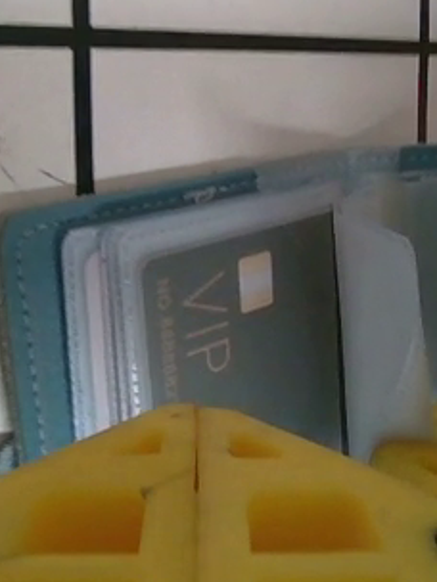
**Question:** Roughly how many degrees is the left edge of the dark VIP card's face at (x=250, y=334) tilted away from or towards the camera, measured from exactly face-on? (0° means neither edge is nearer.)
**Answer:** 43 degrees towards.

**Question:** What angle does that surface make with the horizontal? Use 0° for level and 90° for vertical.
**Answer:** 2 degrees.

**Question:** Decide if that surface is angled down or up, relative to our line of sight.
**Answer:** Down.

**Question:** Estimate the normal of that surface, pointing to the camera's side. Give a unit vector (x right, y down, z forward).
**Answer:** (0.64, 0.17, -0.75)

